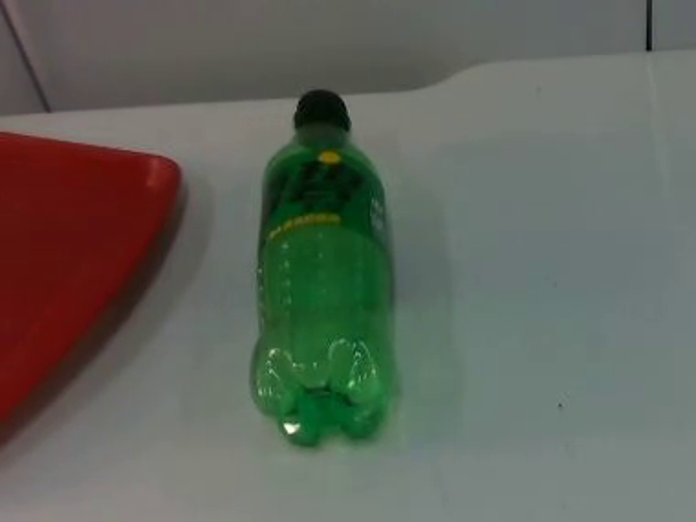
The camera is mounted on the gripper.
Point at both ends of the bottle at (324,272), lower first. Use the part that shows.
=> (326,444) and (322,90)
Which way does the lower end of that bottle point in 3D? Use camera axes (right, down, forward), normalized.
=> x=0.00, y=0.72, z=-0.70
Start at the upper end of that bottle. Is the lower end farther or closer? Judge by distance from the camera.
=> closer
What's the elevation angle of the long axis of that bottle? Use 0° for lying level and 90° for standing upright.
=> 7 deg
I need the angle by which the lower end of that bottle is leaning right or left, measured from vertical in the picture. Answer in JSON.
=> {"direction": "right", "degrees": 1}
